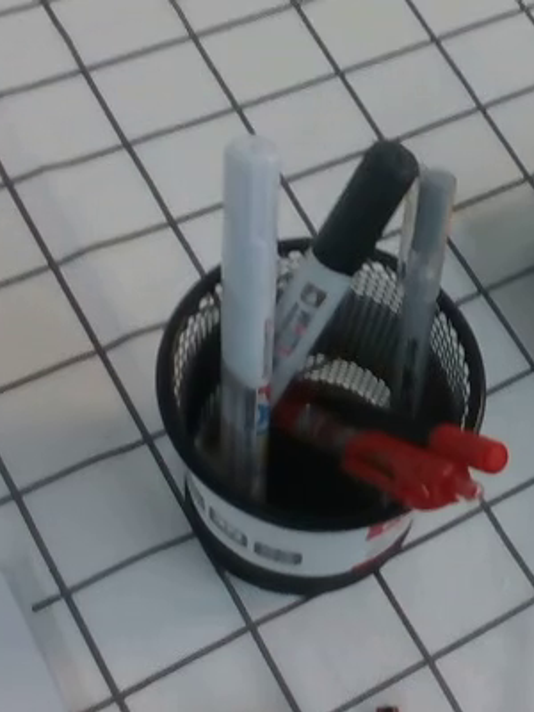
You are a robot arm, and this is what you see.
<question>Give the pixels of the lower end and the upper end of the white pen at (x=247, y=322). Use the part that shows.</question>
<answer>(x=240, y=499) and (x=254, y=138)</answer>
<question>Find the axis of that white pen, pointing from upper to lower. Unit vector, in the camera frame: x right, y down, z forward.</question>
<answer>(-0.05, 0.82, 0.58)</answer>
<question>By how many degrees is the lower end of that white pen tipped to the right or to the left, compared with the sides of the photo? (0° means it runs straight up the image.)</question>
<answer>left by 2 deg</answer>
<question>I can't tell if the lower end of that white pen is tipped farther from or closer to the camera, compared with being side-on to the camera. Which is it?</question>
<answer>farther</answer>
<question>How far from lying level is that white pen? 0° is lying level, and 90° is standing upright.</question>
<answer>62 deg</answer>
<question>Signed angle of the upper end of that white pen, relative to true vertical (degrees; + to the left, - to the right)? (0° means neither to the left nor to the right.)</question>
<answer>-1</answer>
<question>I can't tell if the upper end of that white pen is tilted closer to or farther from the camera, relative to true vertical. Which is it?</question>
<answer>farther</answer>
